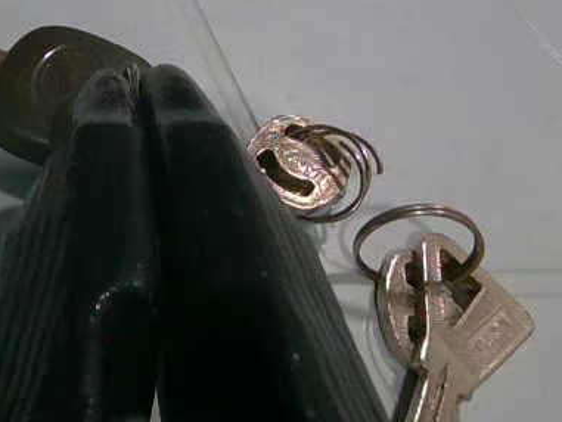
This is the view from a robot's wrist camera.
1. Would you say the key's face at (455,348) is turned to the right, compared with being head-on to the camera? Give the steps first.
Normal (right, down, forward): (0.25, -0.55, -0.80)
Result: yes
